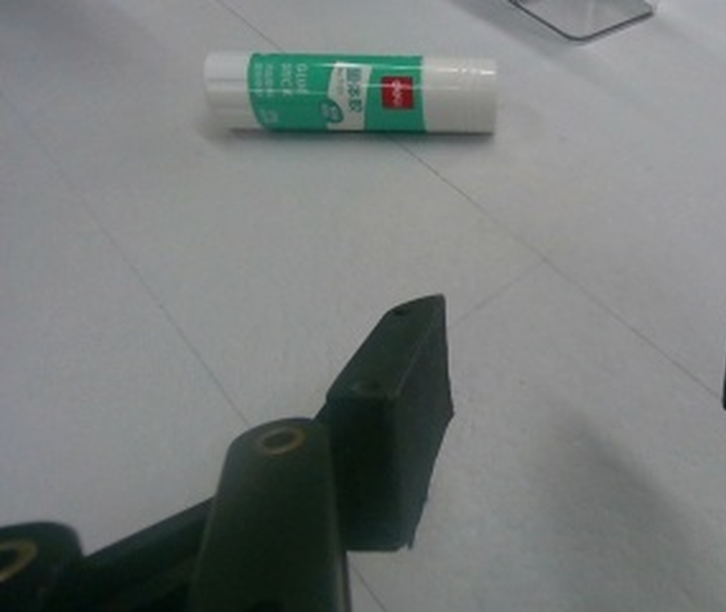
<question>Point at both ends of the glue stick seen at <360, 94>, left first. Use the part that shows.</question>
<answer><205, 89> and <495, 97></answer>
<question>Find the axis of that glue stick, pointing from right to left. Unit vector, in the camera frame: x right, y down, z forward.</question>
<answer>[-0.98, 0.01, 0.20]</answer>
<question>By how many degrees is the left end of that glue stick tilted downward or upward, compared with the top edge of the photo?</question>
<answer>Up by 2°.</answer>
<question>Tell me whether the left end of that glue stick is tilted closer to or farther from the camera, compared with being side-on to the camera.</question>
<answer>Farther.</answer>
